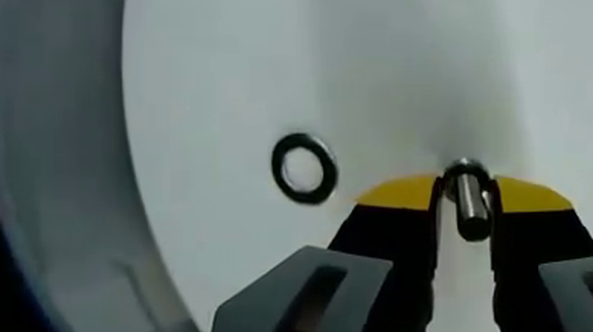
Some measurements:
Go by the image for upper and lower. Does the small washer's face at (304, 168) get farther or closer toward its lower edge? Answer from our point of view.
farther
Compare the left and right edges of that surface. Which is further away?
the left edge
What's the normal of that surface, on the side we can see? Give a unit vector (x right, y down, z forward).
x=-0.45, y=0.19, z=-0.87
